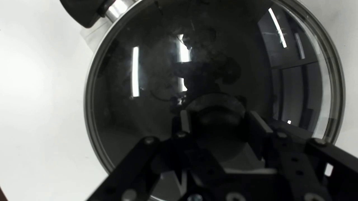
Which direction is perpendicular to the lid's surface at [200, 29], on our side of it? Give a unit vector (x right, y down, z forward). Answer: [-0.05, 0.24, -0.97]
